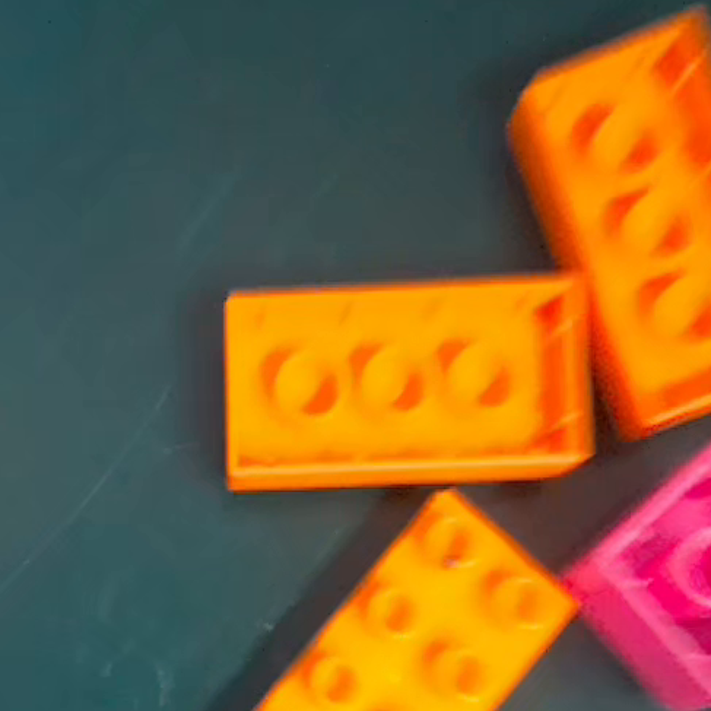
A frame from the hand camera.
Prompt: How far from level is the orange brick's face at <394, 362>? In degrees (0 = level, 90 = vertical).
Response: 1°

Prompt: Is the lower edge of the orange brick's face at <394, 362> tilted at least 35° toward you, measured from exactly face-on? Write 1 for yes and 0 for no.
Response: 0

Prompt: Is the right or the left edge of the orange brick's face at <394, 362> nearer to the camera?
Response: left

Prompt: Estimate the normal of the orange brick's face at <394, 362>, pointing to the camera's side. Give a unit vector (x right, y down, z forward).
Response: (0.17, -0.36, -0.92)

